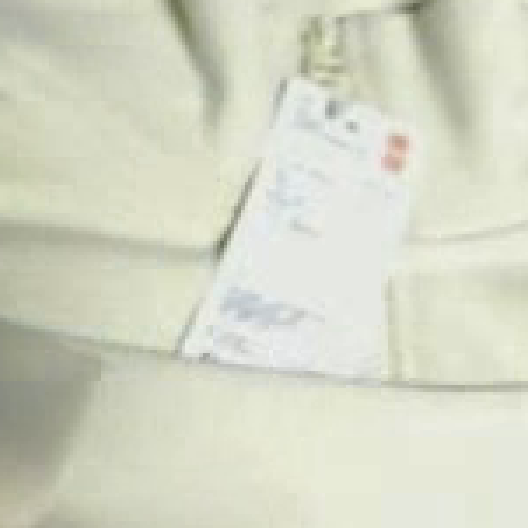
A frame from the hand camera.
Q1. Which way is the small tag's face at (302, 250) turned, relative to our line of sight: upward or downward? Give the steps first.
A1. Normal (right, down, forward): x=0.32, y=-0.46, z=-0.83
Result: upward

